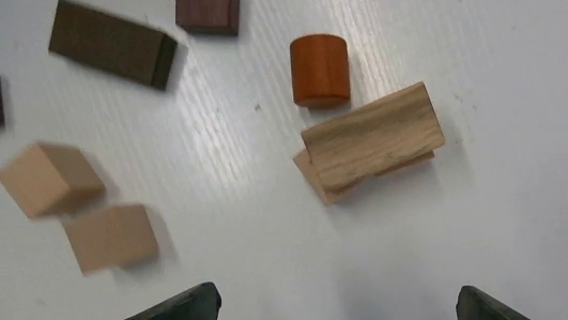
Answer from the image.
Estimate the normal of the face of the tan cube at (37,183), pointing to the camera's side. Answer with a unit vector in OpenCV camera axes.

[-0.20, -0.07, -0.98]

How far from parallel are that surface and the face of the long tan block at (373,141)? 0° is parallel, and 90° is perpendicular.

1 degree

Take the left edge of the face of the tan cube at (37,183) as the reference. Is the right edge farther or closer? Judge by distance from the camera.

closer

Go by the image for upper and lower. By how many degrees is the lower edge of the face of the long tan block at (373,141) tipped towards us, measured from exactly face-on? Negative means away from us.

6

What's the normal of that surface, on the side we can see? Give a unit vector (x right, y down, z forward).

[-0.20, -0.06, -0.98]

